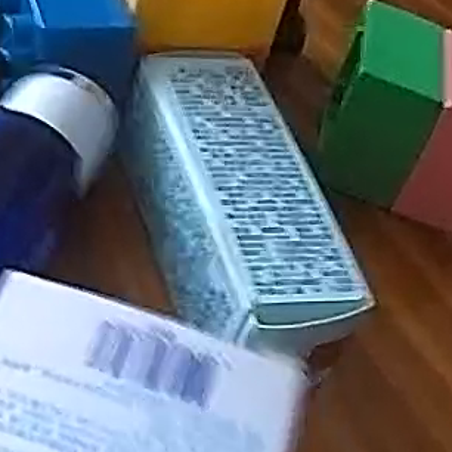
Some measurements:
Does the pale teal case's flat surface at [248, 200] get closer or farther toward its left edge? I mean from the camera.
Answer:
closer
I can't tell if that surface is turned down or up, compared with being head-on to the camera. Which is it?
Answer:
up
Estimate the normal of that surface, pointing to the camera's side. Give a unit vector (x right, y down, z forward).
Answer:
x=0.27, y=-0.67, z=-0.69
